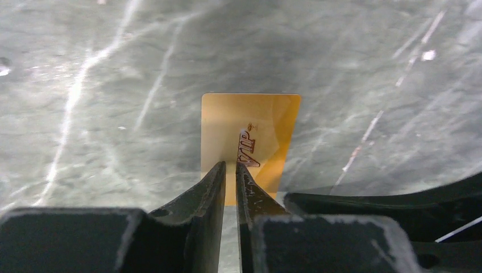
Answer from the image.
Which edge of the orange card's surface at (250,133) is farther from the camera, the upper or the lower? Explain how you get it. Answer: Normal (right, down, forward): x=0.19, y=0.56, z=-0.81
Result: Lower.
